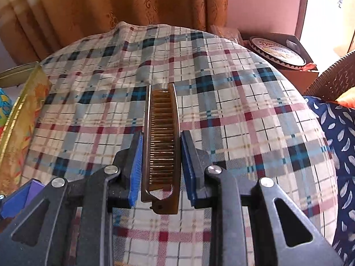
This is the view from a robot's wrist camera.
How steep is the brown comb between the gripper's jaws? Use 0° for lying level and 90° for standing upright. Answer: 8 deg
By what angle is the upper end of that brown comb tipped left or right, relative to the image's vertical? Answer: right by 1 deg
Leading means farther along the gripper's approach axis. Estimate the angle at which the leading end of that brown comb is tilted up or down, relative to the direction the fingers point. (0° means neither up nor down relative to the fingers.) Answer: up by 41 deg
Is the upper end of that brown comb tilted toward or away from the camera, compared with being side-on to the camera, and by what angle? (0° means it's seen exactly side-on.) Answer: away by 17 deg
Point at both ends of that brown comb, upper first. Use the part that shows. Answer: (162, 83) and (160, 214)
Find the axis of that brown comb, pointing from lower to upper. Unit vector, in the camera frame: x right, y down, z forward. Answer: x=-0.03, y=-0.94, z=0.35
